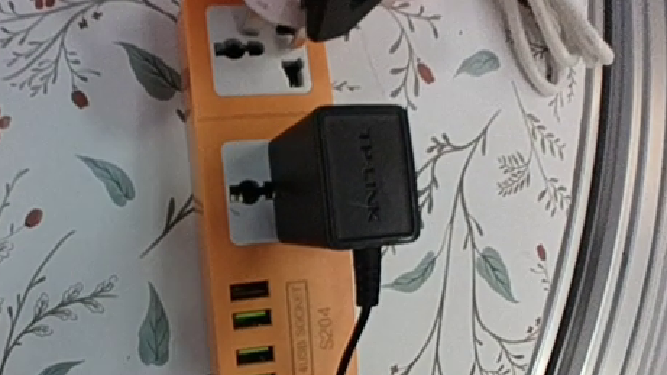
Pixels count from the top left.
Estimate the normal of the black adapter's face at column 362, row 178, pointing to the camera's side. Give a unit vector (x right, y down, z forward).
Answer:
(0.32, -0.08, -0.94)
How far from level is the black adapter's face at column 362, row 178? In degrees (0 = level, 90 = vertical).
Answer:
2°
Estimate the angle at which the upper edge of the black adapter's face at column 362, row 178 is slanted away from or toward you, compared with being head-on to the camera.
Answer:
away from me by 6°
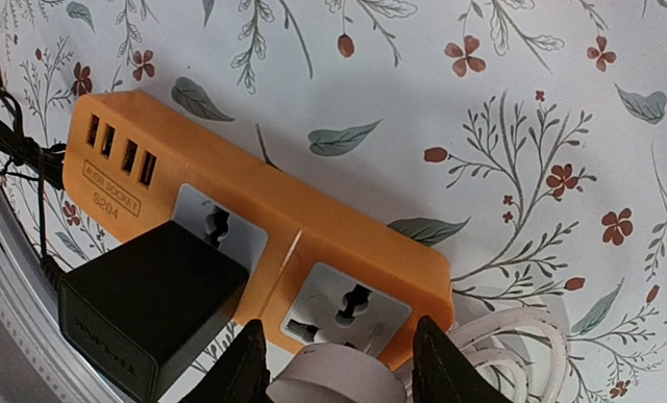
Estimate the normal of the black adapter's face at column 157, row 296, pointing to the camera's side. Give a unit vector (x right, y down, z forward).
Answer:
(0.44, -0.80, -0.41)
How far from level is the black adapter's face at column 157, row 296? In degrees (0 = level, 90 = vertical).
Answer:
86°
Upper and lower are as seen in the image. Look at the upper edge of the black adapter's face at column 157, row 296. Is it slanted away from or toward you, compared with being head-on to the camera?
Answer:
away from me
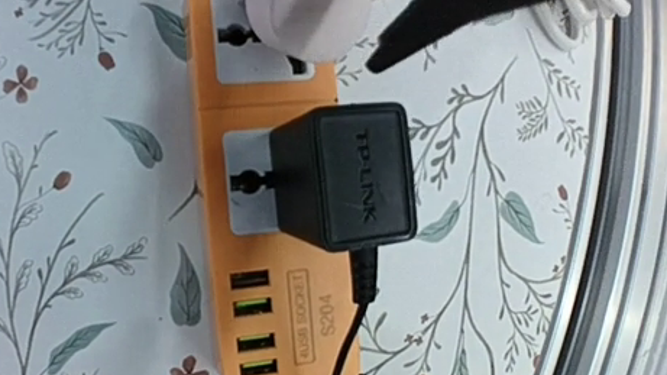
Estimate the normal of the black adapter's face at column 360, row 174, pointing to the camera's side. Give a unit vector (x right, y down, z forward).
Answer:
(0.29, -0.01, -0.96)
